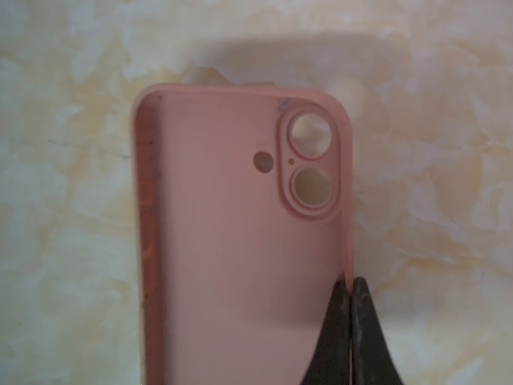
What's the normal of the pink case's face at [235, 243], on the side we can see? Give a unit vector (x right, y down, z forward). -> [-0.36, 0.18, -0.92]
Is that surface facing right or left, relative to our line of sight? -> left
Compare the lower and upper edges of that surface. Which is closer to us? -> the upper edge
